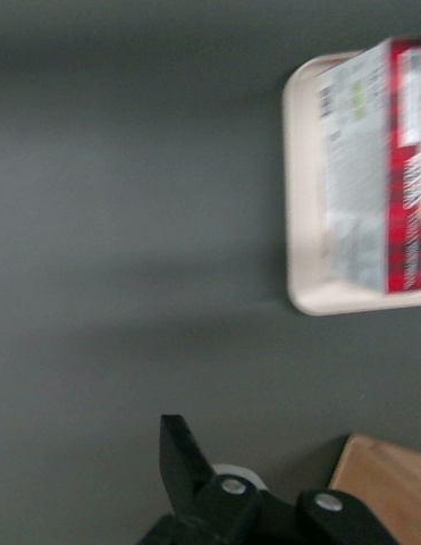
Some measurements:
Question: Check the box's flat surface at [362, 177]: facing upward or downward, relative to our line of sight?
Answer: Downward

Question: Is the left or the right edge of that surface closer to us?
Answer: The right edge

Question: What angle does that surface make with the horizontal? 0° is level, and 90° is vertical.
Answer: 85 deg

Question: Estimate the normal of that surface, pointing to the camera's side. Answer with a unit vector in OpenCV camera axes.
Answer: (-0.98, 0.12, -0.18)

